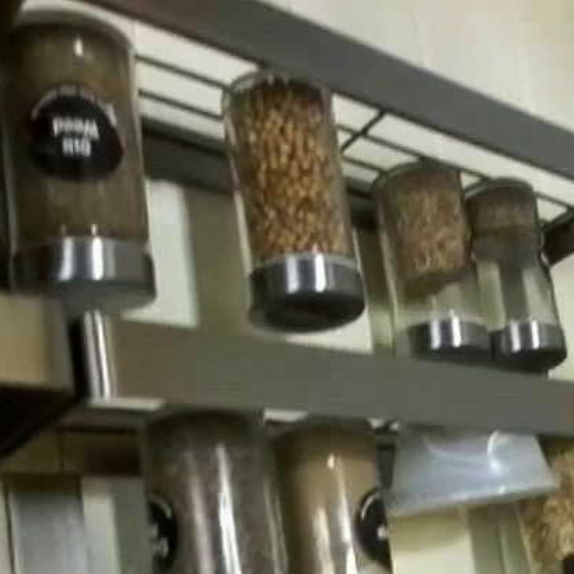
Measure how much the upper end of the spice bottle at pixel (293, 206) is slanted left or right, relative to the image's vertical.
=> left by 7°
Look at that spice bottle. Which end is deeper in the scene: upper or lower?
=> the upper end
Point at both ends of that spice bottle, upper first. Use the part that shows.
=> (277, 71) and (309, 331)
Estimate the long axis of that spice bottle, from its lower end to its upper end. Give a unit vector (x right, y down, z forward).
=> (-0.09, -0.95, 0.31)
